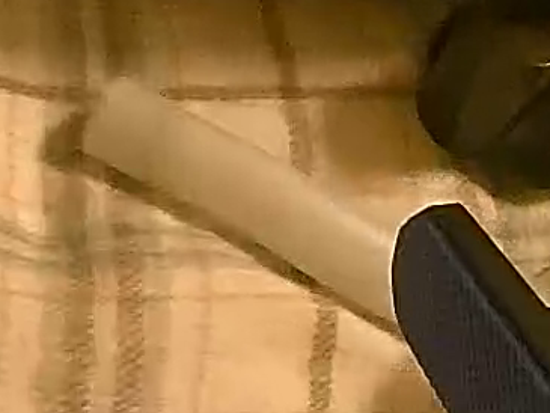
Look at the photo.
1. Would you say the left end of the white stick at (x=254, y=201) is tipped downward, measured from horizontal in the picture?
No.
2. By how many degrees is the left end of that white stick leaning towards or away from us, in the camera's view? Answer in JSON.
{"direction": "towards", "degrees": 3}
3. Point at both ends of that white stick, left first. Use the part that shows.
(x=94, y=104) and (x=414, y=294)
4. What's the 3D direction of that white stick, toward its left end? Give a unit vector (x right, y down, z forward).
(-0.85, -0.51, -0.07)
